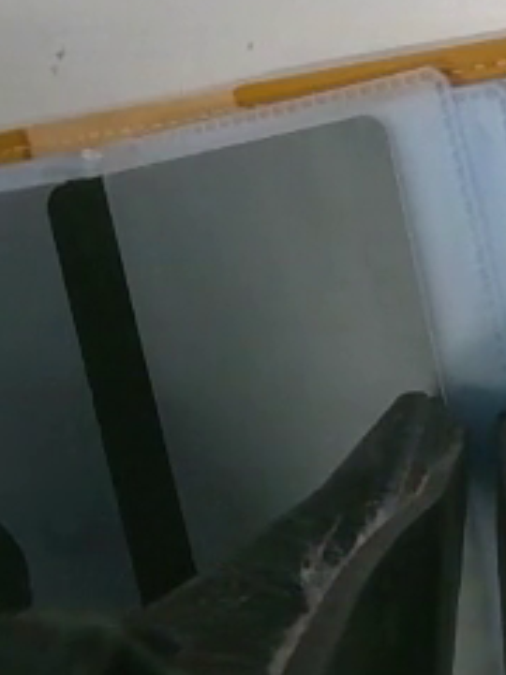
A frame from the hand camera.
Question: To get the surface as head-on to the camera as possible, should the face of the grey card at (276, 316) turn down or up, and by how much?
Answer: turn it 12 degrees up

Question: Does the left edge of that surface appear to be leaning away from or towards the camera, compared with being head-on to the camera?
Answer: away from the camera

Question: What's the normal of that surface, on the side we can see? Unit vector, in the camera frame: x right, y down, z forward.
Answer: [-0.61, 0.19, -0.77]

